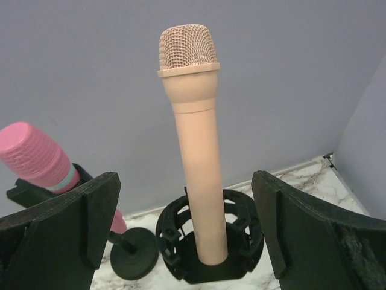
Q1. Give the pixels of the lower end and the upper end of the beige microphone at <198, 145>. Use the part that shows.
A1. <214, 264> and <183, 25>

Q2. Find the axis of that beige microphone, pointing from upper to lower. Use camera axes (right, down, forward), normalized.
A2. (0.13, 0.94, 0.33)

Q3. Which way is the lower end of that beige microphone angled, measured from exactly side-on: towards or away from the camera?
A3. away from the camera

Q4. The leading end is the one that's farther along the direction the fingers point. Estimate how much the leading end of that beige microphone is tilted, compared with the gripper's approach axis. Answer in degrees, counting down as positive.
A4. -60

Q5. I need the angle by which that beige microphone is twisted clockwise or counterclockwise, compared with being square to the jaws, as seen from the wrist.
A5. 8 degrees counterclockwise

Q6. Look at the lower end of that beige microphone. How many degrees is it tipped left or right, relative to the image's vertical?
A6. 7 degrees right

